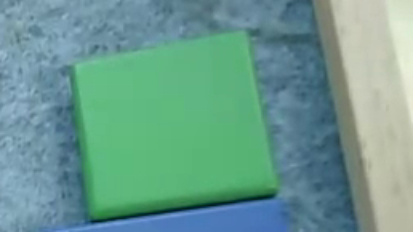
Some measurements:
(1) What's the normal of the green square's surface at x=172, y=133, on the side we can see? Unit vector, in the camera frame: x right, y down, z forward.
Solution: (0.07, -0.45, -0.89)
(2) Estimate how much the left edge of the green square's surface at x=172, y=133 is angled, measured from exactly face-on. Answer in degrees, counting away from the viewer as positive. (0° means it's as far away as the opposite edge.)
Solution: -2
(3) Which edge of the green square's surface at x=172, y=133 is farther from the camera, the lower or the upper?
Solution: The upper edge.
